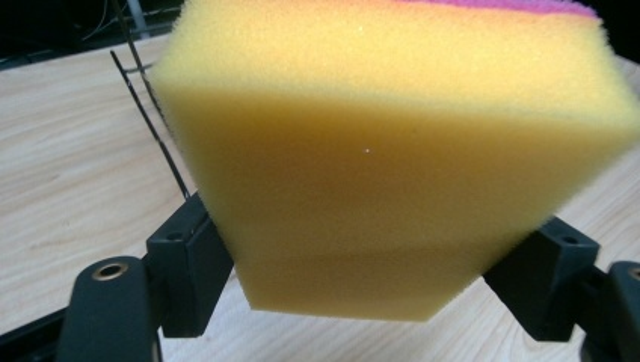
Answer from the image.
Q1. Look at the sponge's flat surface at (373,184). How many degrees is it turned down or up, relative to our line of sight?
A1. 54 degrees down

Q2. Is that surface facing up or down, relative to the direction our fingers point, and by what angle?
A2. 36 degrees down

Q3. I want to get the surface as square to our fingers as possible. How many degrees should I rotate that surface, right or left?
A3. turn it 5 degrees right

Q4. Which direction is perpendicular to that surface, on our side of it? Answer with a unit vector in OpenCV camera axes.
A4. (-0.07, 0.80, -0.60)

